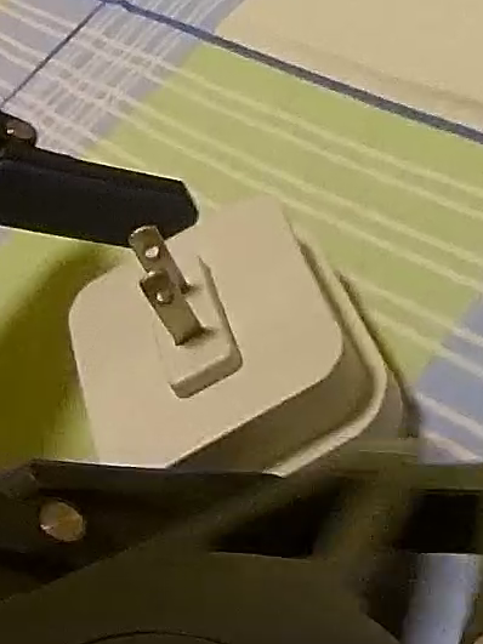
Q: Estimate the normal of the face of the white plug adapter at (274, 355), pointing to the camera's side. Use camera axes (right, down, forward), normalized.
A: (-0.40, -0.63, -0.67)
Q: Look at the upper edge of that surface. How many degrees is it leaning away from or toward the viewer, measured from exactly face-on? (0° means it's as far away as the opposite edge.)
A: 40° away.
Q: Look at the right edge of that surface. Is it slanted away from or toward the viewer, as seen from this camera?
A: Toward.
